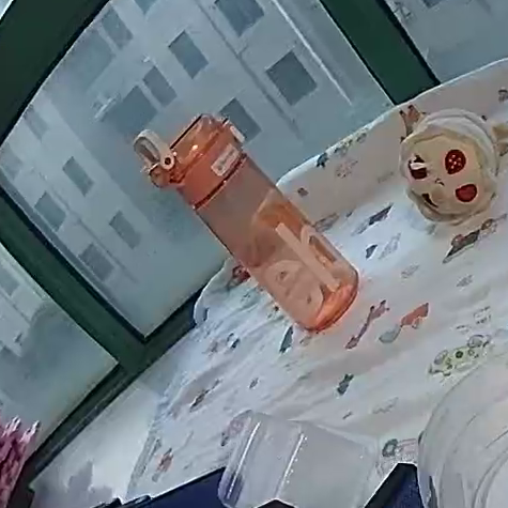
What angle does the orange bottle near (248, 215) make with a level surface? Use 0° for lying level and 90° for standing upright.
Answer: 88°.
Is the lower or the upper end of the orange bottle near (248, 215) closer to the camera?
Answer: Upper.
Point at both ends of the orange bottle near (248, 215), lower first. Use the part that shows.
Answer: (341, 316) and (162, 109)
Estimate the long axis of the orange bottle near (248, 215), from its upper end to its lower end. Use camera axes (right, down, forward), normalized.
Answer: (0.69, 0.69, 0.21)
